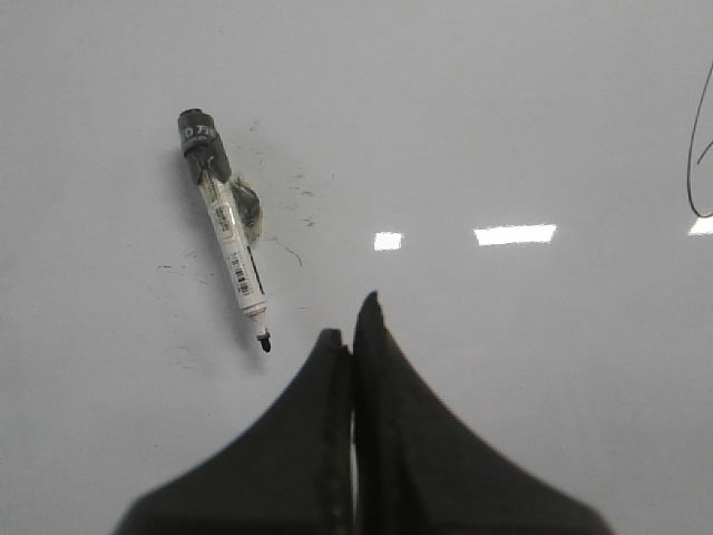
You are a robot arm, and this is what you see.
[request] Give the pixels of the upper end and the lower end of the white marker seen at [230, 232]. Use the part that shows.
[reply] [191, 109] and [266, 351]
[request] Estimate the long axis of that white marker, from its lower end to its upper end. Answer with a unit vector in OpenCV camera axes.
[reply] [-0.29, -0.95, -0.04]
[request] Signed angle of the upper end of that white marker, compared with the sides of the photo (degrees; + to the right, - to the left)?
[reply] -17
